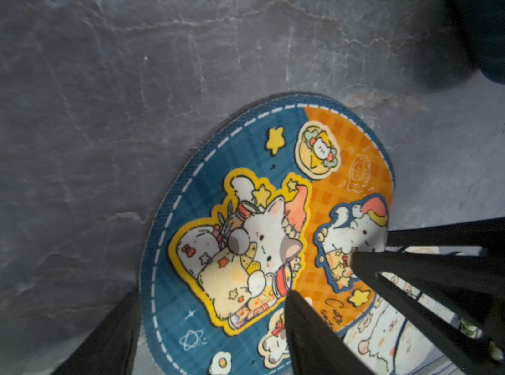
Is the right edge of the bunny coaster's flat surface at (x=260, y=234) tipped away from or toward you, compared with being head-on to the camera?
Away

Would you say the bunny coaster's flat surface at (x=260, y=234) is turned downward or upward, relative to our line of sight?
Down

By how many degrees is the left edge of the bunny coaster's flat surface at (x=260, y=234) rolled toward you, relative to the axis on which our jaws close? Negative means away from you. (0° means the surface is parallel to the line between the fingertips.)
21

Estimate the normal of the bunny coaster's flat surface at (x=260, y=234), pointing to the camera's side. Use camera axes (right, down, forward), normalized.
(0.54, 0.22, -0.81)

